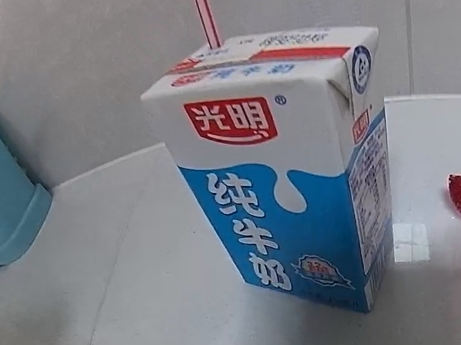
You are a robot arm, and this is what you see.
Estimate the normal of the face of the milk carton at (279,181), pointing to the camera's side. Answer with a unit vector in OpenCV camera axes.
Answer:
x=-0.49, y=0.65, z=-0.58
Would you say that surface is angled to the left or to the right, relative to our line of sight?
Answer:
left
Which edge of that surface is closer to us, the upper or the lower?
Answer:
upper
